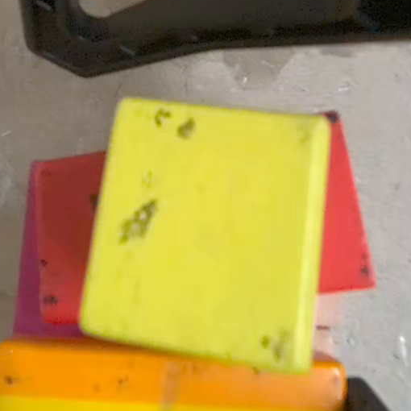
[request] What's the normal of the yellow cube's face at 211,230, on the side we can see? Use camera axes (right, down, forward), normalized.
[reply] x=-0.14, y=-0.11, z=-0.98
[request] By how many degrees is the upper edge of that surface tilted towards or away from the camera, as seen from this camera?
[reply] Away by 4°.
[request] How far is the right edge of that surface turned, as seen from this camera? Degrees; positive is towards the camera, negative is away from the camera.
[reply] 8
